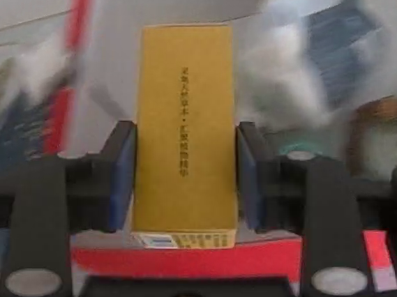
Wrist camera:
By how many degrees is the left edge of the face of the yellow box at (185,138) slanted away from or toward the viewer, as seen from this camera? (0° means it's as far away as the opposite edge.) 4 degrees away
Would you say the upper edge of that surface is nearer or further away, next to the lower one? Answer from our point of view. further away
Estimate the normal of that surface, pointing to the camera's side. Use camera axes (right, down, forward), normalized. x=-0.04, y=-0.33, z=-0.94
